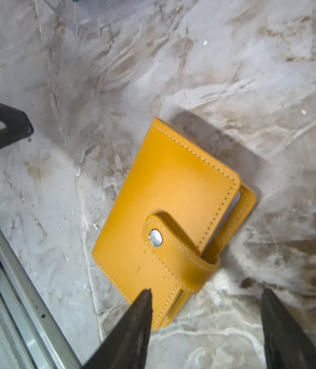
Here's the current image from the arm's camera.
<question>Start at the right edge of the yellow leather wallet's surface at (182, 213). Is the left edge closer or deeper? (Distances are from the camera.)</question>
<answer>Deeper</answer>
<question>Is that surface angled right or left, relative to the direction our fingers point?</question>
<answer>Left</answer>
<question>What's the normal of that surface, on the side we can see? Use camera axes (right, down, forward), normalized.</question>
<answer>(-0.64, 0.02, -0.77)</answer>
